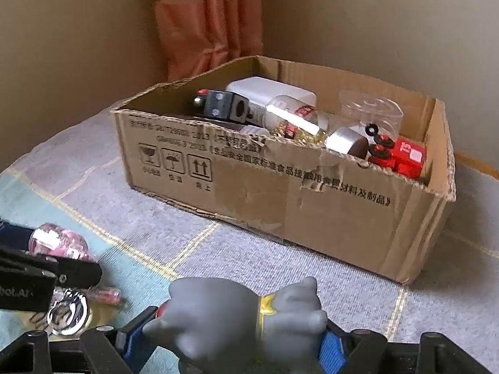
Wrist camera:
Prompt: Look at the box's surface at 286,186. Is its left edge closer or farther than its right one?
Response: farther

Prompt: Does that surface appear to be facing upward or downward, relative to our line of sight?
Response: down

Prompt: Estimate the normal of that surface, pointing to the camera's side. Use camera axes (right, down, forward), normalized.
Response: [-0.46, 0.49, -0.74]

